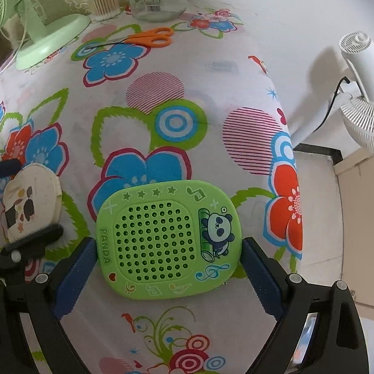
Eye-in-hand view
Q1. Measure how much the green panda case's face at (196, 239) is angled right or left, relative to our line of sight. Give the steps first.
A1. Normal (right, down, forward): (0.06, -0.26, -0.96)
Result: 6° right

